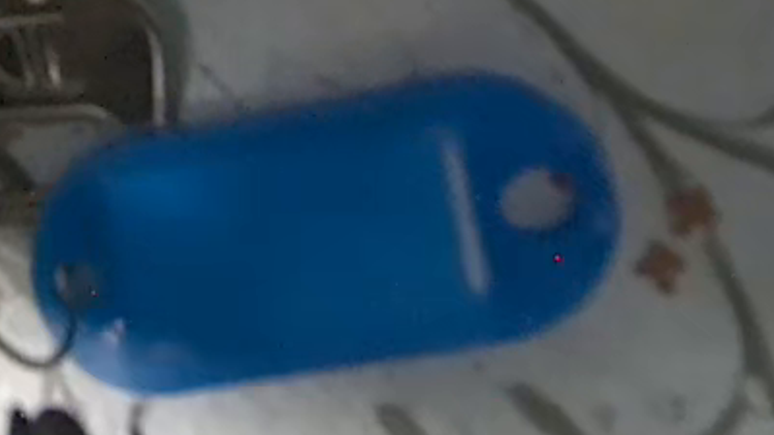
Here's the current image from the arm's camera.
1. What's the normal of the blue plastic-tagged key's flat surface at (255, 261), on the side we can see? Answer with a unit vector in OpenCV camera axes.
(0.17, 0.40, -0.90)
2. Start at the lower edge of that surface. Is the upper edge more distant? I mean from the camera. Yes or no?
no
